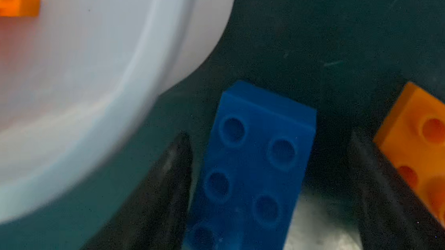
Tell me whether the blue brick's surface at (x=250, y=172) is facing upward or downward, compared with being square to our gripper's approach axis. Up
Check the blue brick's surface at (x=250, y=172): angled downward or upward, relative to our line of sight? Down
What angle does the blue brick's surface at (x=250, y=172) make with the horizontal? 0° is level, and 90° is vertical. 5 deg
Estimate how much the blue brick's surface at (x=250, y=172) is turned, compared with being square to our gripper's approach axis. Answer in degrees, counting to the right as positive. -13
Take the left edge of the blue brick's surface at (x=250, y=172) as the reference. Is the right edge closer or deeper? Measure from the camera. Closer
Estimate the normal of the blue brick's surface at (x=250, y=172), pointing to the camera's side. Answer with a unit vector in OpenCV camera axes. (-0.31, 0.24, -0.92)
